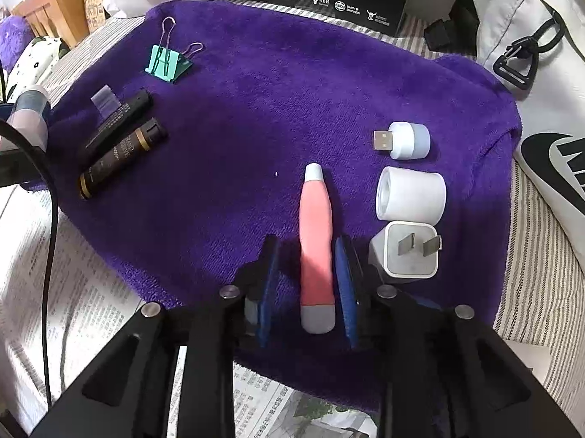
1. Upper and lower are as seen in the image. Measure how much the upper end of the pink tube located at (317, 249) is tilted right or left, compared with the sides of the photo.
Left by 2 degrees
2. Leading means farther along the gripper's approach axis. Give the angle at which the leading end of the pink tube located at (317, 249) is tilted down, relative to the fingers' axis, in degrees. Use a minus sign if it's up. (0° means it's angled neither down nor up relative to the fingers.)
-49
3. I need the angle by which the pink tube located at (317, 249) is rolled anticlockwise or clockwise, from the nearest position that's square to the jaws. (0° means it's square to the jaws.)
Anticlockwise by 1 degree
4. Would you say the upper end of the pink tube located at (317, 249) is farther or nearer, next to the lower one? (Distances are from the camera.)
Farther
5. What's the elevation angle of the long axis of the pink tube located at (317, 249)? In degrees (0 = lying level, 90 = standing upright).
0 degrees
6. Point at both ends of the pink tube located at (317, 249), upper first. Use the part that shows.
(314, 163) and (319, 334)
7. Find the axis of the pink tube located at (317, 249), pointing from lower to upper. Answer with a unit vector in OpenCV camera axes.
[0.00, -0.96, 0.30]
